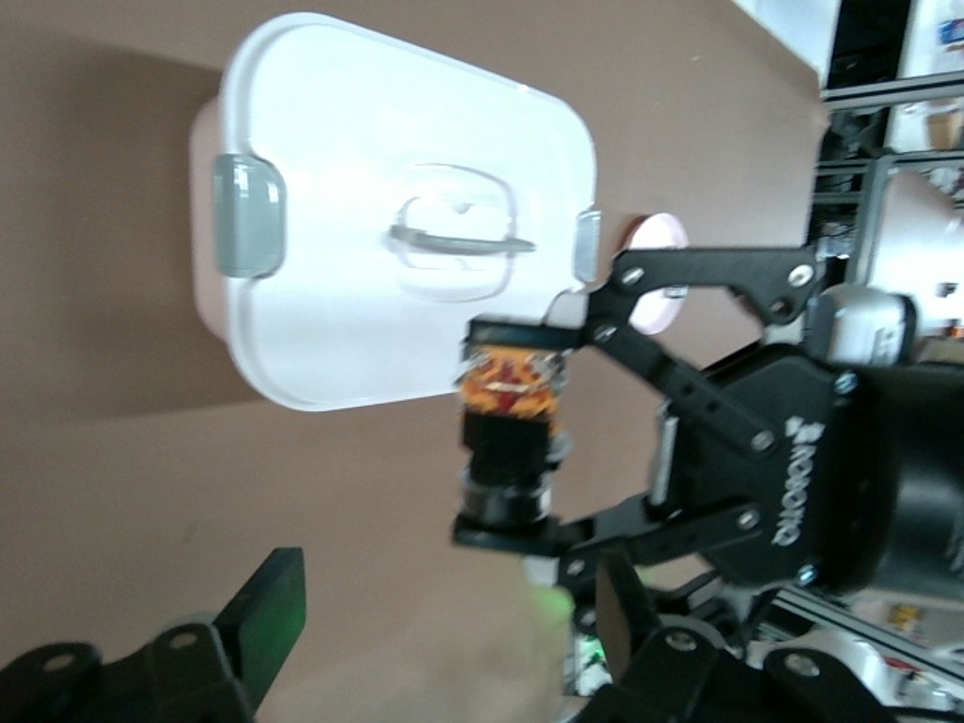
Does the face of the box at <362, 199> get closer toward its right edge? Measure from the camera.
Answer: No
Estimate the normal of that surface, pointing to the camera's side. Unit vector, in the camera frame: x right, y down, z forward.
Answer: x=0.69, y=0.19, z=-0.70
